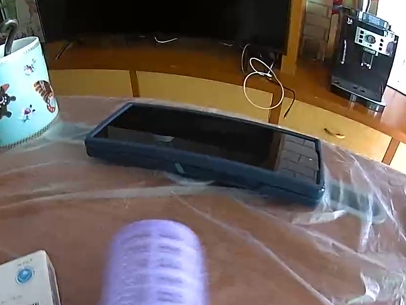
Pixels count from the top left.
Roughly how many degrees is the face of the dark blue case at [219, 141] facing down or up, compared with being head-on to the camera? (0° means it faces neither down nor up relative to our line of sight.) Up by 59°
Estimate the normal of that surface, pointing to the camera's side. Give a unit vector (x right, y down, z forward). x=0.04, y=-0.83, z=-0.55
